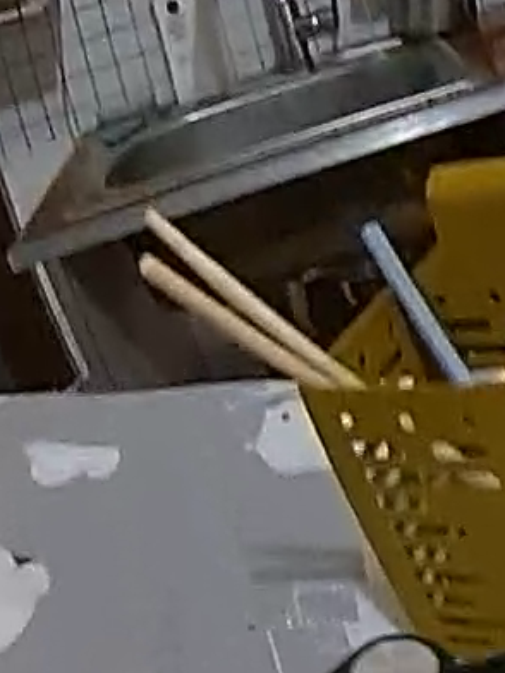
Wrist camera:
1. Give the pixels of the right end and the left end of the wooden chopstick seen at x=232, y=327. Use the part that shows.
x=328, y=390 and x=139, y=260
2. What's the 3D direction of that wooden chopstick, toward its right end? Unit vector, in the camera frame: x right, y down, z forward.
(0.82, 0.50, 0.28)
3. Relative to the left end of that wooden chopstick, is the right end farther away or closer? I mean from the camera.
Farther away
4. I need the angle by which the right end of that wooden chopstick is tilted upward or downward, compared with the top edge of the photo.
Down by 34 degrees
